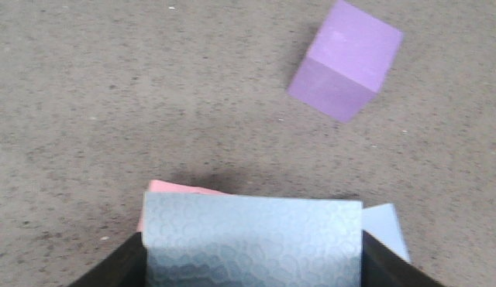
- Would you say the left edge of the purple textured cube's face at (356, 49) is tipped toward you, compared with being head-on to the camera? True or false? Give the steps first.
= Normal (right, down, forward): x=0.16, y=-0.33, z=-0.93
Result: True
